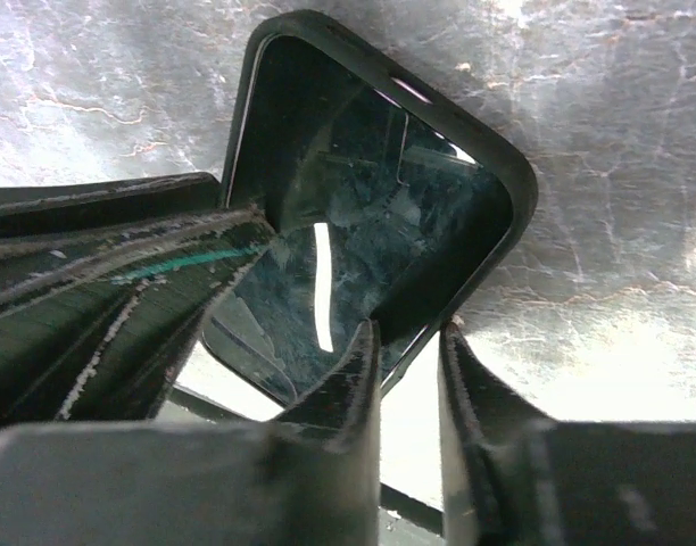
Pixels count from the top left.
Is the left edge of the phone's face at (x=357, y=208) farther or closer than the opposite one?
farther

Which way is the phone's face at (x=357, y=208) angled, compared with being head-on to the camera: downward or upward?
down

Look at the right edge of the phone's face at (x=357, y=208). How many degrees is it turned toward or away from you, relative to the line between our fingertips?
toward by 25 degrees

